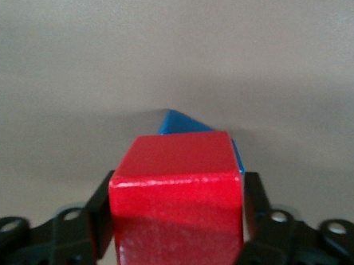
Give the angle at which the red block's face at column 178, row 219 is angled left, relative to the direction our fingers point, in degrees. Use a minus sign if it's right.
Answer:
-3
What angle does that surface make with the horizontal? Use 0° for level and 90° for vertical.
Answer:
4 degrees
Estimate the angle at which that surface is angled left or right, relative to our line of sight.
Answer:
1 degree left
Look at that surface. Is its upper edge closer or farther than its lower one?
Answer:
closer
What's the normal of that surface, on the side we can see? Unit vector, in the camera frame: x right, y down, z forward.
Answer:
[-0.03, 0.27, -0.96]
